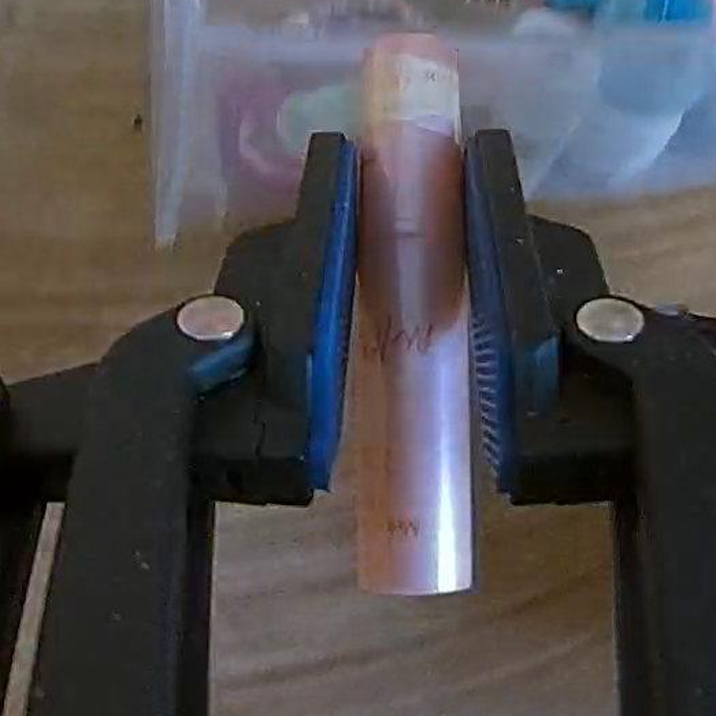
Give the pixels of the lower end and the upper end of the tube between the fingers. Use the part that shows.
(420, 594) and (404, 34)
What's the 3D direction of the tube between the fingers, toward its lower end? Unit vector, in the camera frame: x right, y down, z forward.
(0.01, 1.00, -0.07)
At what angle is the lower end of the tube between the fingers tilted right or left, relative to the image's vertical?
Right by 2°.
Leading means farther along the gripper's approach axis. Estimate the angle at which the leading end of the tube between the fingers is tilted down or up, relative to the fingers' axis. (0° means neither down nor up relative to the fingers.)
Up by 43°.
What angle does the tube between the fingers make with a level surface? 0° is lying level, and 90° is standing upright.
19°.
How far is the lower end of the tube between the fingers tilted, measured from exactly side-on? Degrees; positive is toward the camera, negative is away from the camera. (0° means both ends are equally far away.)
7
